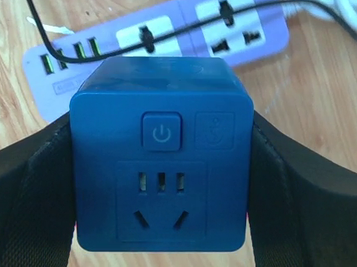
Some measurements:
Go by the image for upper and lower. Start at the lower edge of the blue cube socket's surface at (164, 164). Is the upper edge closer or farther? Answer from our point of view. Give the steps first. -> Normal (right, down, forward): (-0.01, 0.36, -0.93)
Result: closer
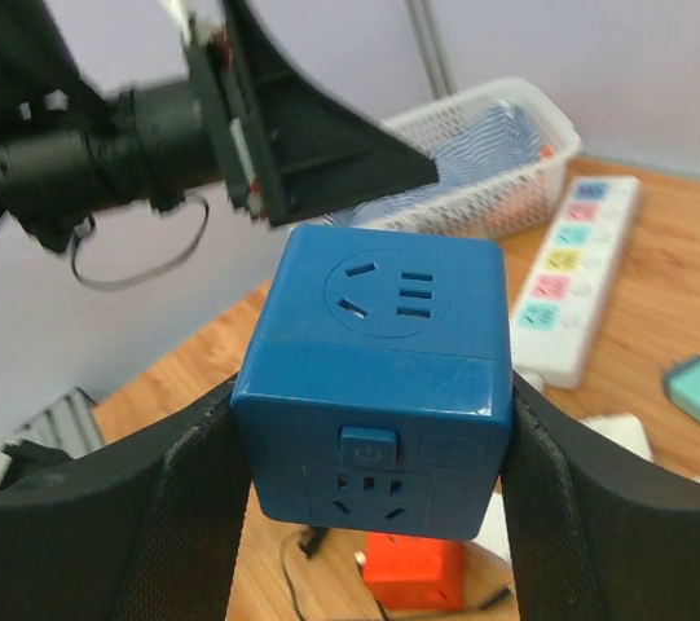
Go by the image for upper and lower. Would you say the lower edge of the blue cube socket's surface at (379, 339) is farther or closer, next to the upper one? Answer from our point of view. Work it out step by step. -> Normal (right, down, forward): (-0.02, -0.66, -0.75)
Result: closer
